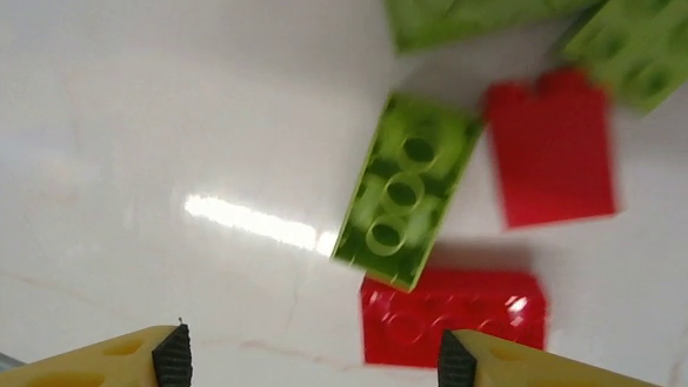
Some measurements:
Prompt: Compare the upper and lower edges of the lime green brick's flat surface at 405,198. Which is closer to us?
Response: The upper edge.

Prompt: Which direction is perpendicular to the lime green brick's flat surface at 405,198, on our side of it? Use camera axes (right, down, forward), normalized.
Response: [-0.24, 0.20, -0.95]

